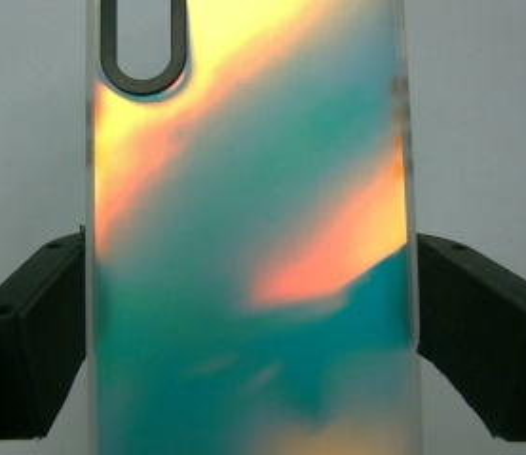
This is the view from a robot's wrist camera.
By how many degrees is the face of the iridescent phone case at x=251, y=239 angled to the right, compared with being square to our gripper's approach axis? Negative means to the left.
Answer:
4
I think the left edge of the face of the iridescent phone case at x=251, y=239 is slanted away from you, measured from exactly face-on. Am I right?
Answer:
Nope
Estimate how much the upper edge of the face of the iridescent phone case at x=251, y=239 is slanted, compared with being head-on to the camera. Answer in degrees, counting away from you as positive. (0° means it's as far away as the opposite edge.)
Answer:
-2
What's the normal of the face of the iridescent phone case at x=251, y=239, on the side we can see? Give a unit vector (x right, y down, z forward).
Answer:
[0.18, 0.00, -0.98]
